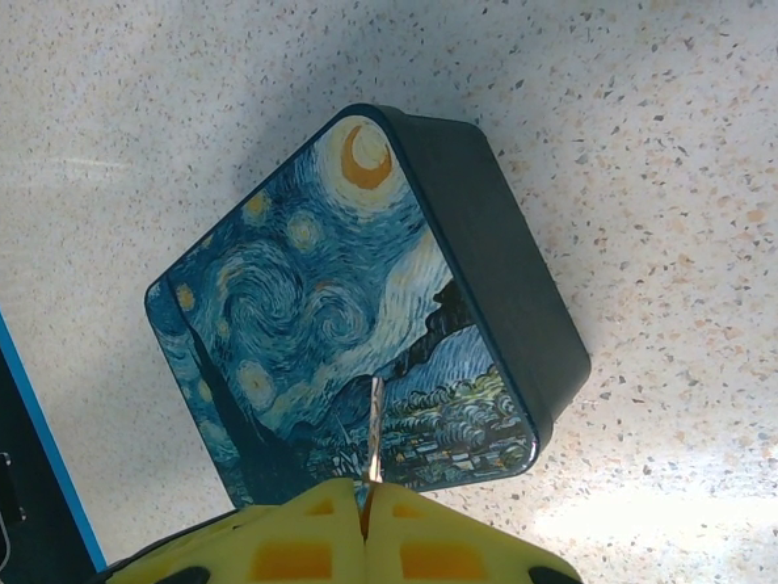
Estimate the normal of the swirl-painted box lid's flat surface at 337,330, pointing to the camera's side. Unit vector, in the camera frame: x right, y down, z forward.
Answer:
[-0.54, 0.21, -0.81]
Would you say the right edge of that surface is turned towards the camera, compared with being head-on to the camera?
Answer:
yes
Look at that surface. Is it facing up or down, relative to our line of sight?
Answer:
down
